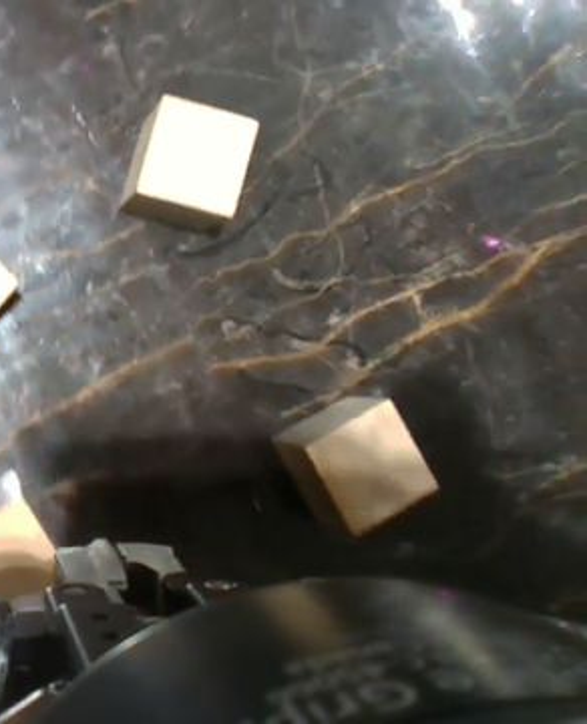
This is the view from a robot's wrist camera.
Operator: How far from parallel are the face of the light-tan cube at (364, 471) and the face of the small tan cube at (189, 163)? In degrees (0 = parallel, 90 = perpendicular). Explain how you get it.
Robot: Normal (right, down, forward): (0.33, -0.02, -0.94)
Other normal: (0.31, 0.00, -0.95)
Result: 2°
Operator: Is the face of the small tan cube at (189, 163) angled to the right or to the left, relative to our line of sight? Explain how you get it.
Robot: Normal (right, down, forward): (0.31, 0.00, -0.95)
Result: To the right
